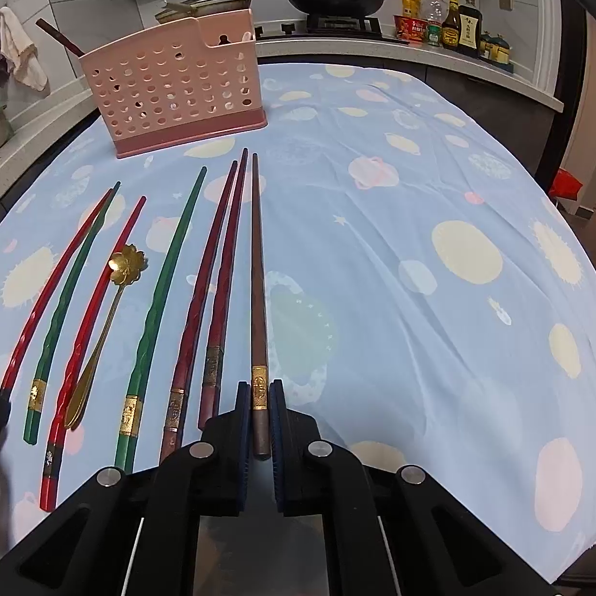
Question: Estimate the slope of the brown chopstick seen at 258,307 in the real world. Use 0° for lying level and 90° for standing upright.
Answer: 2°

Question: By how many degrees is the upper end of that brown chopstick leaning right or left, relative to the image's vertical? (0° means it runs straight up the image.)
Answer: 1° left

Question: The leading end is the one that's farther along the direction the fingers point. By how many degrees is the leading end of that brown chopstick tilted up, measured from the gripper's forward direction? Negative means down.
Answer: 42

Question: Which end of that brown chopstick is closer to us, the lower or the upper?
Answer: The lower end

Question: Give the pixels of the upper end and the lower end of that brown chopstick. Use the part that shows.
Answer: 255,153 and 261,460

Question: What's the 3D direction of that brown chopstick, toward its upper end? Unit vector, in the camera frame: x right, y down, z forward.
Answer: (-0.09, -0.80, 0.59)

